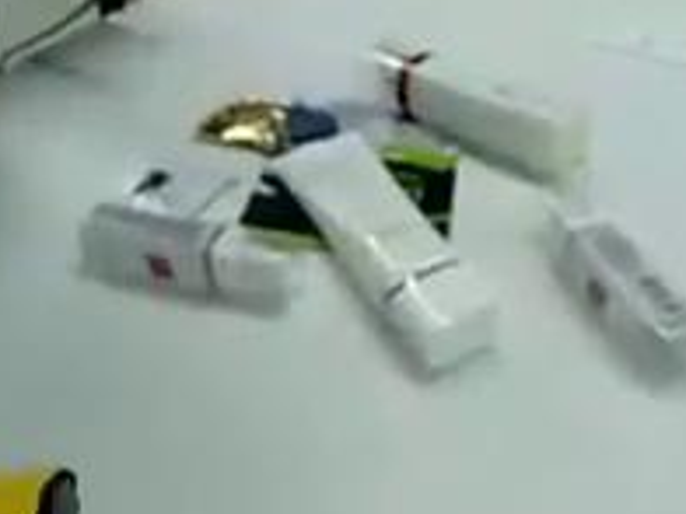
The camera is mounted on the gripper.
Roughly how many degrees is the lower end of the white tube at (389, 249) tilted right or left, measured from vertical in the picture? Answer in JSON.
{"direction": "right", "degrees": 38}
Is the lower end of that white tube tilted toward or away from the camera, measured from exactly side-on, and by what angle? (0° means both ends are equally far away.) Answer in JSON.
{"direction": "toward", "degrees": 51}
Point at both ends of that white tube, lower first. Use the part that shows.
(474, 357) and (306, 139)
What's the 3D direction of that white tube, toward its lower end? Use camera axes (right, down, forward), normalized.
(0.35, 0.54, -0.77)
